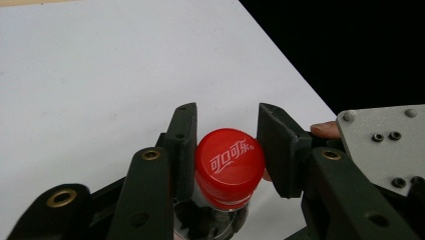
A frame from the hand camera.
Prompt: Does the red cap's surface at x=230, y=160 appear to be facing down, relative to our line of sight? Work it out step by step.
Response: Normal (right, down, forward): (0.14, -0.57, -0.81)
Result: No.

